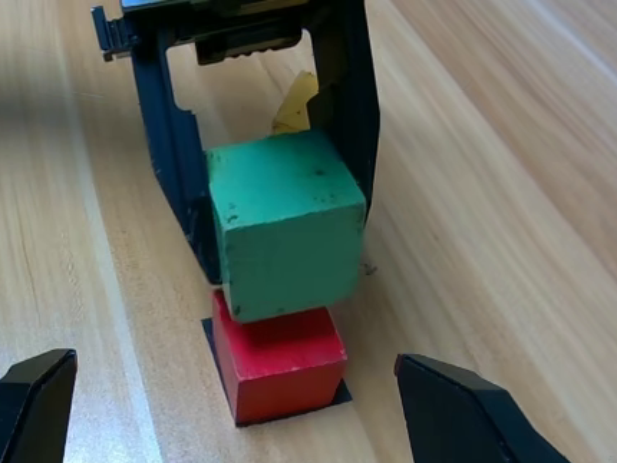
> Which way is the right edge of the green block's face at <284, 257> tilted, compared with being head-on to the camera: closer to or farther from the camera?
Farther
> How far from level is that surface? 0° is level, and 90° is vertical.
76°
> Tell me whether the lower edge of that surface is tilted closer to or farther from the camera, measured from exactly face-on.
Farther
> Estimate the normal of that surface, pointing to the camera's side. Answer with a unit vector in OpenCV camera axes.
[0.30, 0.56, -0.78]
